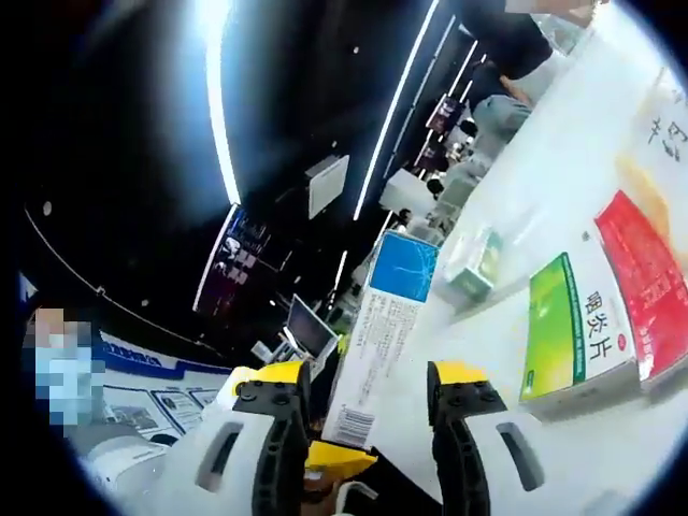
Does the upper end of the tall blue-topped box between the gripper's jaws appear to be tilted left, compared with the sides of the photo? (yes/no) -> no
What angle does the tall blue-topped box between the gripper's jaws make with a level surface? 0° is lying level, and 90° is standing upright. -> 17 degrees
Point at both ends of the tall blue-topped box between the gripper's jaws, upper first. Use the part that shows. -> x=409, y=236 and x=338, y=443
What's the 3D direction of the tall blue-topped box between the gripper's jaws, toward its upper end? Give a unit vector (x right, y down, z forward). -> (0.32, -0.94, 0.11)
